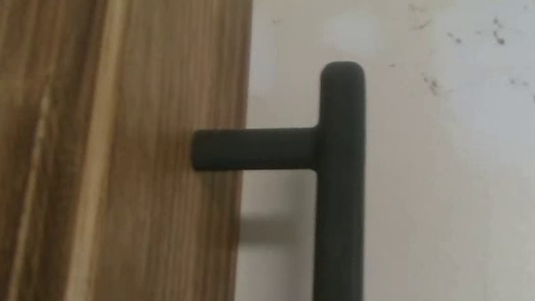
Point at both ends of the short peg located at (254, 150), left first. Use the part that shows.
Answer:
(190, 153) and (317, 147)
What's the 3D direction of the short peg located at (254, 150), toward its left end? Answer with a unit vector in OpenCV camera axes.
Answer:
[-0.97, 0.06, 0.26]
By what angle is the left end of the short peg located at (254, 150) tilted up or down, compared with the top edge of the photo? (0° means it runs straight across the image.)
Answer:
3° down
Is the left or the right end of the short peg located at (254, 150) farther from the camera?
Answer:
Left
